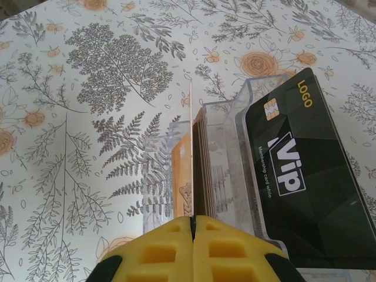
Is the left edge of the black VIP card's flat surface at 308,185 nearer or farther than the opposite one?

Farther

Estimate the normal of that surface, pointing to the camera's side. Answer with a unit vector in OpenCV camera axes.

x=-0.84, y=-0.19, z=-0.52

